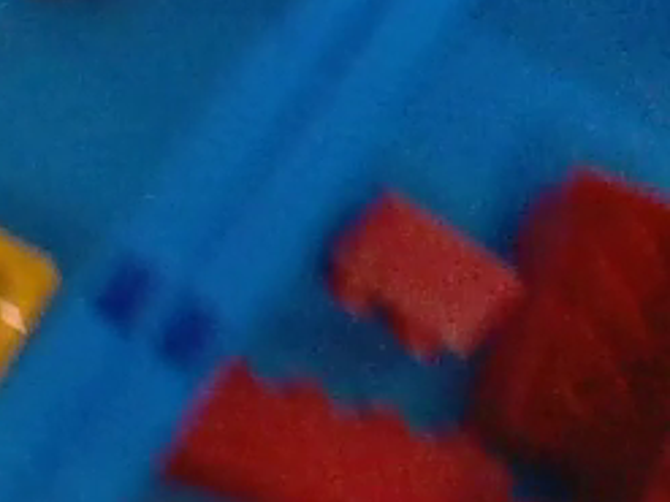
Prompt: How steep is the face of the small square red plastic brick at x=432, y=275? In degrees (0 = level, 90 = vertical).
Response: 10 deg.

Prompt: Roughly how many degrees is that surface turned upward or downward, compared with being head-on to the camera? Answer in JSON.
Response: {"direction": "up", "degrees": 10}

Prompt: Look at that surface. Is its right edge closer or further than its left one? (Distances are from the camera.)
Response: Further.

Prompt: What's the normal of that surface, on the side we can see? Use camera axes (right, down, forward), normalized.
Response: [0.25, -0.19, -0.95]

